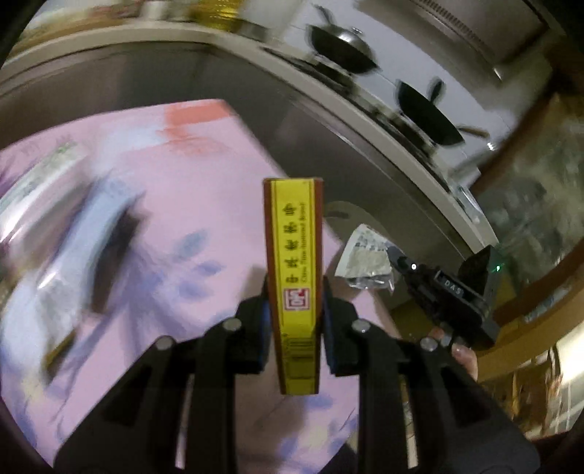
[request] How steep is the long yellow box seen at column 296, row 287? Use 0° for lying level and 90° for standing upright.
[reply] 42 degrees
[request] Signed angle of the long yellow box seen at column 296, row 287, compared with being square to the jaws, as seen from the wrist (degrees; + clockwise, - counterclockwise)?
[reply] -2
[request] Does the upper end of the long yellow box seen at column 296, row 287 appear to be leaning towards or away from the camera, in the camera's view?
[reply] towards
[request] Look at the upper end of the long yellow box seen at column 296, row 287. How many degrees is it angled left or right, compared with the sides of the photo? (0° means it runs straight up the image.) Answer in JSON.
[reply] {"direction": "left", "degrees": 1}
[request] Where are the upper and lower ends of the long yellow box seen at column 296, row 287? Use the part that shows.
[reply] column 293, row 177 and column 298, row 396
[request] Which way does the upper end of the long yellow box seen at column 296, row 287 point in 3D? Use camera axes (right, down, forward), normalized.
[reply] x=-0.02, y=-0.97, z=-0.25
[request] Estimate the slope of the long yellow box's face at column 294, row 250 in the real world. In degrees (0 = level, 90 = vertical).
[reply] 59 degrees
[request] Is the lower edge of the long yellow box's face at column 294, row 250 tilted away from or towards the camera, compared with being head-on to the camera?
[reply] away
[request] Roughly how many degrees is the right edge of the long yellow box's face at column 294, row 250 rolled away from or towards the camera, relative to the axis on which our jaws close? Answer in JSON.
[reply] {"direction": "towards", "degrees": 2}
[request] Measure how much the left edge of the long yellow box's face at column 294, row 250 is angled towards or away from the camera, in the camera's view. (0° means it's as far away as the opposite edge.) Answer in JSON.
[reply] {"direction": "away", "degrees": 2}
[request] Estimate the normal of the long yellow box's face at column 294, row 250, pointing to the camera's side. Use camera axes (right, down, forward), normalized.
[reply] x=-0.04, y=0.27, z=-0.96
